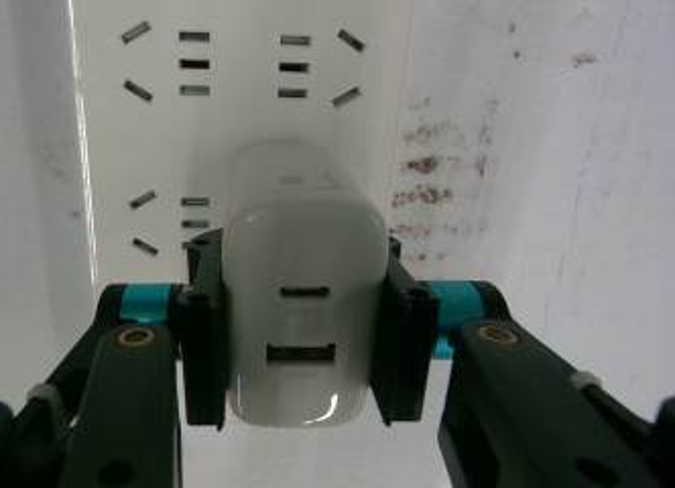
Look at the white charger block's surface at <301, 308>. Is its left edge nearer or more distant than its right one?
Nearer.
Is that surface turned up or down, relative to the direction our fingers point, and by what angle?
Down by 2 degrees.
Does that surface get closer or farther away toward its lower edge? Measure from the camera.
Farther away.
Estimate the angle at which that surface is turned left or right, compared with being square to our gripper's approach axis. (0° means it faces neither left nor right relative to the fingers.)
Right by 3 degrees.
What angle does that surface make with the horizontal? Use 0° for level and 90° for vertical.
1 degree.
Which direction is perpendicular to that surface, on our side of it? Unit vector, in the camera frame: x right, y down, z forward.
[0.24, 0.33, -0.91]
